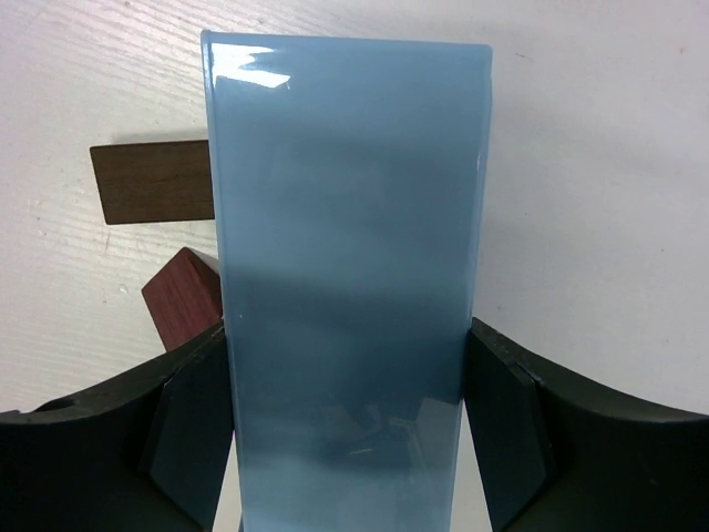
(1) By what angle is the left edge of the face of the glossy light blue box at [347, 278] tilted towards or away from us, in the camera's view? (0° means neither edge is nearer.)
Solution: Towards by 3 deg.
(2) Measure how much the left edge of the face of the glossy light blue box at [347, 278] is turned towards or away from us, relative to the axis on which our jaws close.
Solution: Towards by 4 deg.
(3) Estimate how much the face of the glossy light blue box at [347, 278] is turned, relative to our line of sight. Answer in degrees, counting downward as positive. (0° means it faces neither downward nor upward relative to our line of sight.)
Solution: 19
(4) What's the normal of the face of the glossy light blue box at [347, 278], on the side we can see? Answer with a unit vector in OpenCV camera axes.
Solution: x=0.06, y=0.29, z=-0.95
